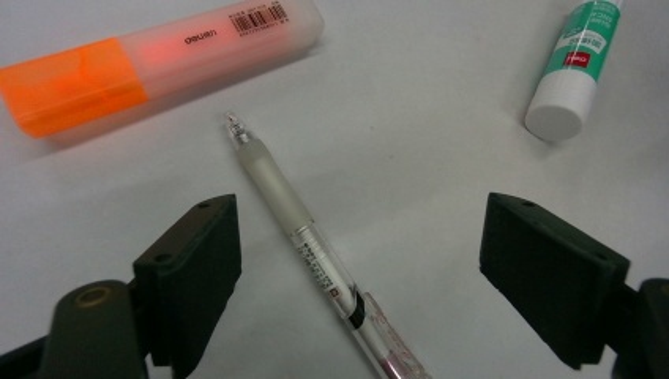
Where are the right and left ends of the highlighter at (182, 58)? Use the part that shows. (322, 19) and (5, 106)
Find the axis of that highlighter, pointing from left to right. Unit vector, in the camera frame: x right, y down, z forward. x=0.85, y=-0.41, z=0.35
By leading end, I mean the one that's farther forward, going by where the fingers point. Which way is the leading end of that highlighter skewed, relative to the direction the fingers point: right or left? Right.
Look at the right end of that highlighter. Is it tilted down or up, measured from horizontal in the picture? Up.
